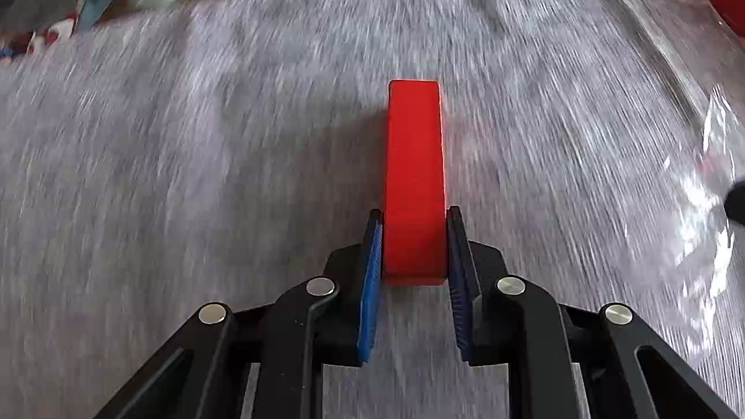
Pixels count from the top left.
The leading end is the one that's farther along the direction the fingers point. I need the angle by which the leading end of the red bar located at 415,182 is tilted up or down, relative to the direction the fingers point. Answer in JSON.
{"direction": "up", "degrees": 43}
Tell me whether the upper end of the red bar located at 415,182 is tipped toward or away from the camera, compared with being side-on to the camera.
Away
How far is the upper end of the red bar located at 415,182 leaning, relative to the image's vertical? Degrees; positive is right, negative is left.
0
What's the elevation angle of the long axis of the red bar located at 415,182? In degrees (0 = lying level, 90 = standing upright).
1 degree
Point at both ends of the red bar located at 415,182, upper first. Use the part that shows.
416,80 and 415,284
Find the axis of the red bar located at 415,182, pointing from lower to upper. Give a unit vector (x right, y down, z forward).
[0.06, -0.94, 0.33]
